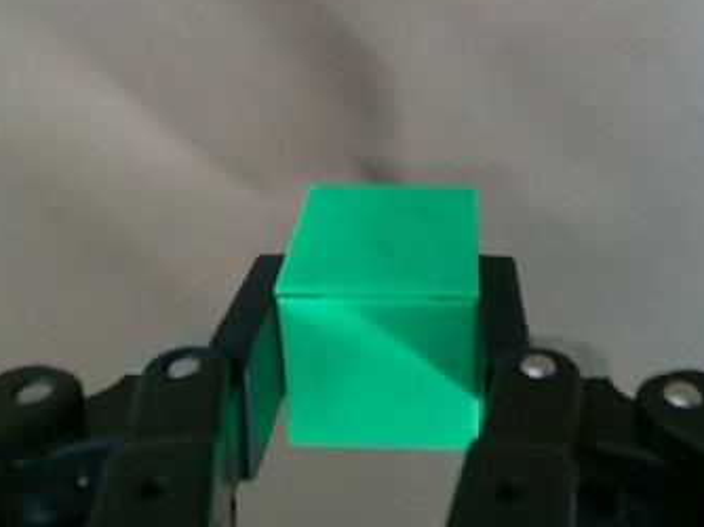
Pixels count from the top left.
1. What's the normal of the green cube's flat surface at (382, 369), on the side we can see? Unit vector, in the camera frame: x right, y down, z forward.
x=-0.13, y=0.55, z=-0.83
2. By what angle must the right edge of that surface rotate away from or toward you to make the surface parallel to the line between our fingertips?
turn it away from me by 3°
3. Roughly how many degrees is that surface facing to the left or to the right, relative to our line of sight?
left by 7°
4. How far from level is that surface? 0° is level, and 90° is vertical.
2°
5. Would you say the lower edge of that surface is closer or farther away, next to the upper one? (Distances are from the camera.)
farther away
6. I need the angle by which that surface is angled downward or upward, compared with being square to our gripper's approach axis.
down by 12°
